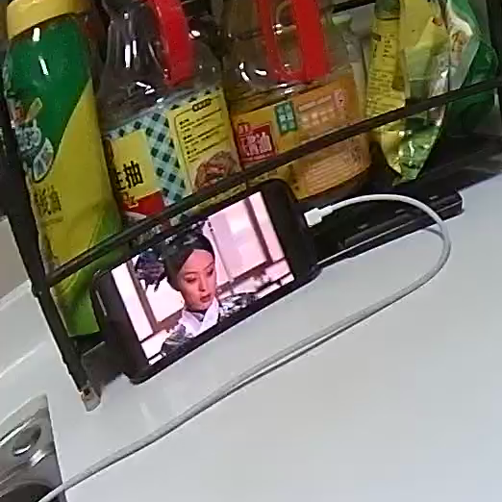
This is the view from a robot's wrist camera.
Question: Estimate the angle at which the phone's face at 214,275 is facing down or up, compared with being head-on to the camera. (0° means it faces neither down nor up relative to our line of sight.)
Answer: 3° up.

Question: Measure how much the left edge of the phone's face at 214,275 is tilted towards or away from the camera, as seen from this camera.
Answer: 8° towards.

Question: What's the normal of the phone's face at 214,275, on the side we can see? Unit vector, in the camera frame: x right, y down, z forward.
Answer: (0.19, -0.09, -0.98)

